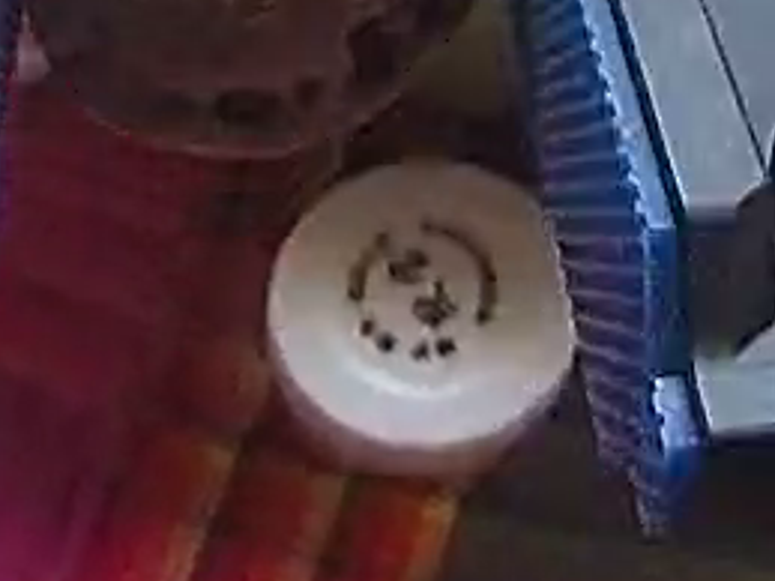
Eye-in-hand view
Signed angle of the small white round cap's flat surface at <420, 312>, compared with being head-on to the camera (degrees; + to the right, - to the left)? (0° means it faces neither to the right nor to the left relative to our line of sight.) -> 2
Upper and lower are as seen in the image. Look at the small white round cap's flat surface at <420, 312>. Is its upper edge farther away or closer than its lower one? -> farther away
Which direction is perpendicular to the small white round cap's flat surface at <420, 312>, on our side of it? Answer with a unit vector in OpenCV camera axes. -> [0.01, -0.24, -0.97]
